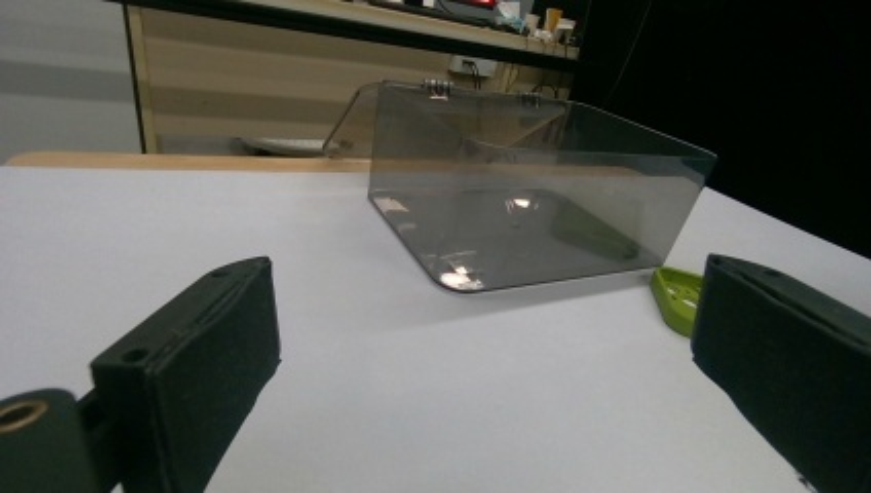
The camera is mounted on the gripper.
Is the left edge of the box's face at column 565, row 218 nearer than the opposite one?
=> Yes.
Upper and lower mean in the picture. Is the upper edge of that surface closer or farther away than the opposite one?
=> Closer.
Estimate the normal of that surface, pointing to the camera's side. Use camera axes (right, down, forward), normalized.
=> [0.42, 0.51, -0.75]
